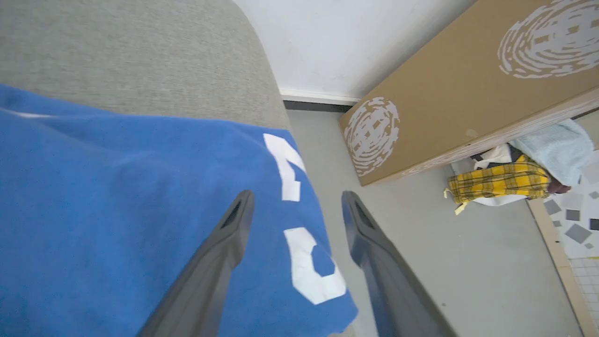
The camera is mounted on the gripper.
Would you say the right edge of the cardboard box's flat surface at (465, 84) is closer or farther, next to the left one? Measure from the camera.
closer
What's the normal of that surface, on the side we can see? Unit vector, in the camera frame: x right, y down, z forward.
[-0.86, 0.14, -0.49]
